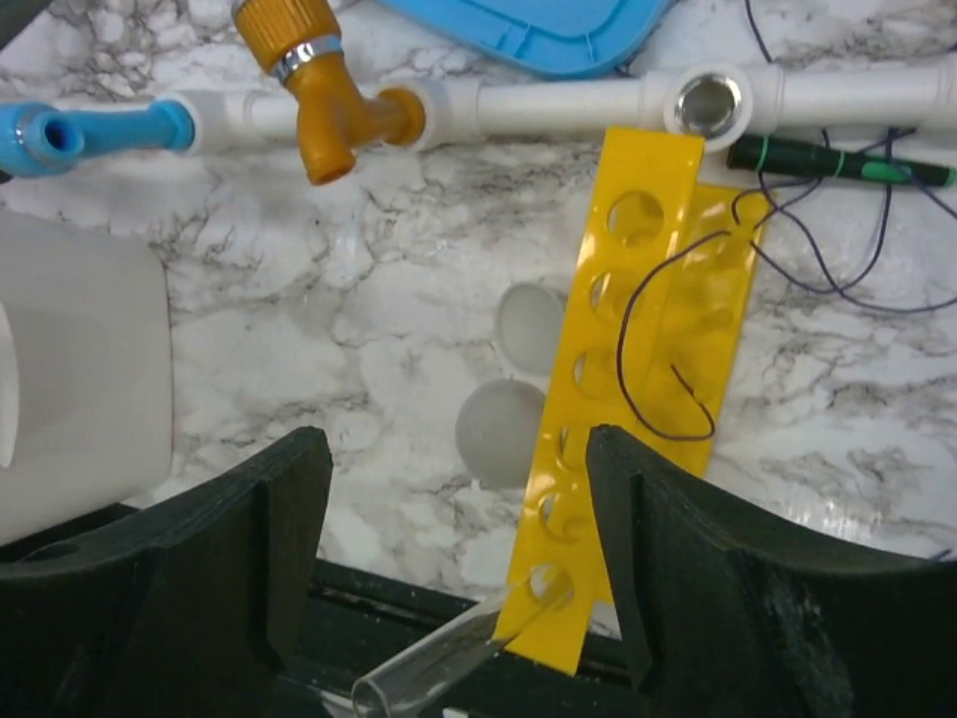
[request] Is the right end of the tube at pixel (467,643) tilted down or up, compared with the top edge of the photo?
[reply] Up
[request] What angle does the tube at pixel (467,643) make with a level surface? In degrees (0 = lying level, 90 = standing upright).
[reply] 75°
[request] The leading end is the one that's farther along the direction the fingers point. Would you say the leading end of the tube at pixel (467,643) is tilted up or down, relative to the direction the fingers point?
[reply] Down
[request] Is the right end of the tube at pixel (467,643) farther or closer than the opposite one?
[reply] Farther
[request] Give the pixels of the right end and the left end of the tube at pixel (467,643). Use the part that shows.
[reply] (568,576) and (356,717)
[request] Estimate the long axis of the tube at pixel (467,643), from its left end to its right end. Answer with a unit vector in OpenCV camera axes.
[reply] (0.54, 0.03, 0.84)
